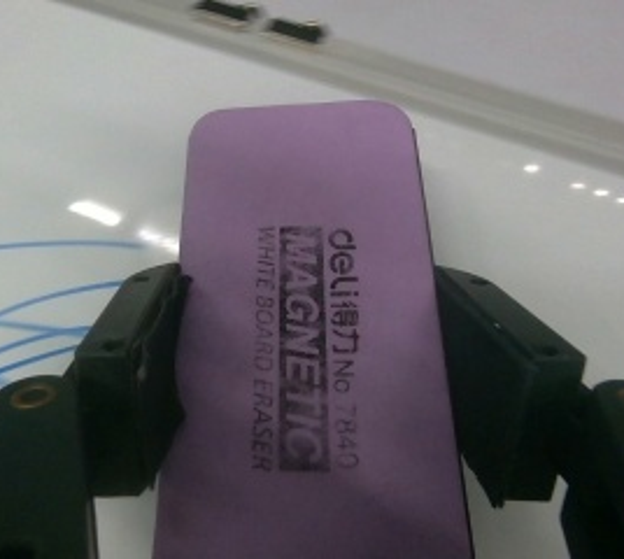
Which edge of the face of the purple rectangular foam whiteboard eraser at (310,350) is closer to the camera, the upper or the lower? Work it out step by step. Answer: Normal (right, down, forward): x=-0.01, y=-0.34, z=-0.94
Result: the lower edge
